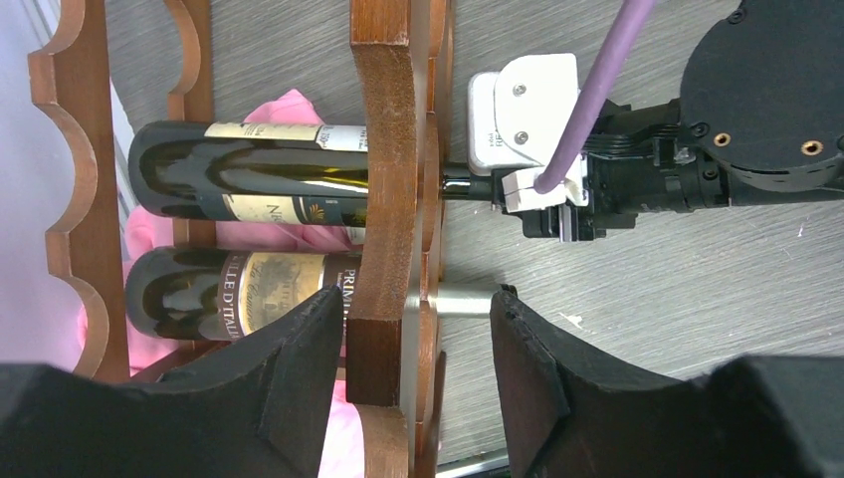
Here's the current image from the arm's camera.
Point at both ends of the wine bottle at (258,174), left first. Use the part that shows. (129,169) and (368,179)
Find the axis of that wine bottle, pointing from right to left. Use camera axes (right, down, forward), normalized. (-0.99, -0.06, 0.09)
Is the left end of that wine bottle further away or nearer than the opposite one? further away
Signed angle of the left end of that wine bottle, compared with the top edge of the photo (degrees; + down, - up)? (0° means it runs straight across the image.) -2
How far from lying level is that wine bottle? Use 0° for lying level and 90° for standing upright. 1°
